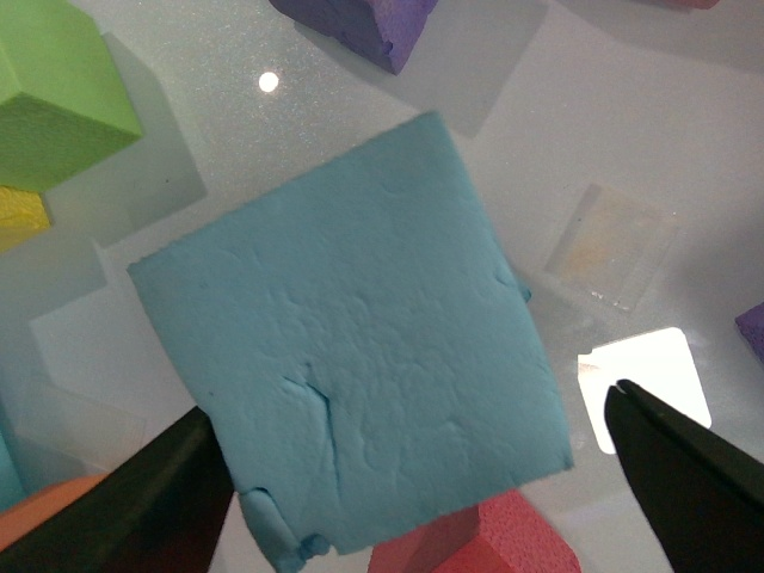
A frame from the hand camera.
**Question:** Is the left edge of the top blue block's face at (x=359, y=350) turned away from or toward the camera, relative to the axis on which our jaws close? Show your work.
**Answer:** Normal (right, down, forward): (-0.15, 0.02, -0.99)
Line between the fingertips: (1.00, 0.02, 0.02)
Result: away from the camera

